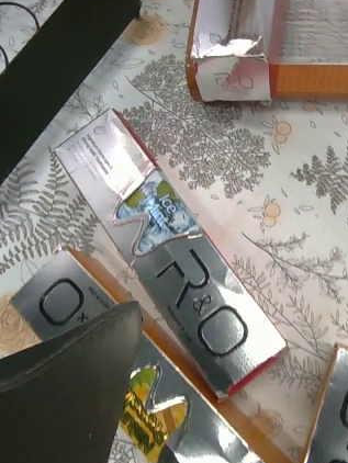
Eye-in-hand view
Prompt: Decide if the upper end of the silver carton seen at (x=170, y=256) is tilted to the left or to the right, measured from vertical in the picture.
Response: Left

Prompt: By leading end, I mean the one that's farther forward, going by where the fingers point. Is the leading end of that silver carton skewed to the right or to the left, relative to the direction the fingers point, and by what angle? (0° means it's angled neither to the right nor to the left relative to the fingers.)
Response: Left by 38 degrees

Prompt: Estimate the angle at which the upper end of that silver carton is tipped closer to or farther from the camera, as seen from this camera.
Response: Farther by 26 degrees

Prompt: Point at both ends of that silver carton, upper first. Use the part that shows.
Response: (x=82, y=126) and (x=253, y=376)

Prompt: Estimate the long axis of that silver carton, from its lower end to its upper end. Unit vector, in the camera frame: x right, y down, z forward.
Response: [-0.51, -0.75, 0.43]

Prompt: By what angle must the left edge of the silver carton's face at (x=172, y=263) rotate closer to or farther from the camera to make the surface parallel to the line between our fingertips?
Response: Turn it closer to the camera by 8 degrees

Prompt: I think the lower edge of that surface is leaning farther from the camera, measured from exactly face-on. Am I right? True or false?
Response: False

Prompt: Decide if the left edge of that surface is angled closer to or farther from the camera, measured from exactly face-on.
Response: Farther

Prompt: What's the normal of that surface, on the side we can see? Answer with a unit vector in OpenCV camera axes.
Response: [-0.33, -0.28, -0.90]

